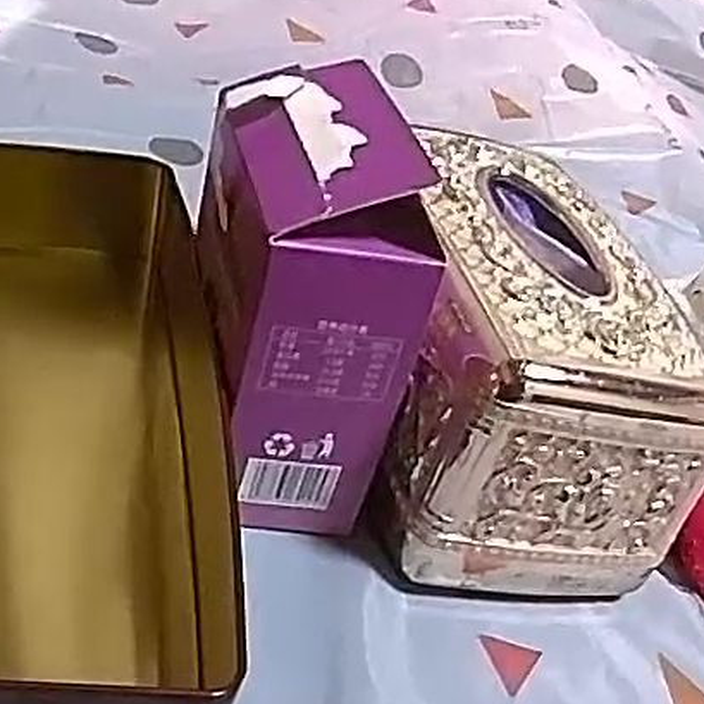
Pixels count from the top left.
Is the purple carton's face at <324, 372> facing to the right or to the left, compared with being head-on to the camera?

To the right

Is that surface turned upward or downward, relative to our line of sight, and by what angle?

Downward by 39 degrees

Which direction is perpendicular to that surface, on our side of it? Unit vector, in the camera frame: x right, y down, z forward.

[0.23, 0.60, -0.76]

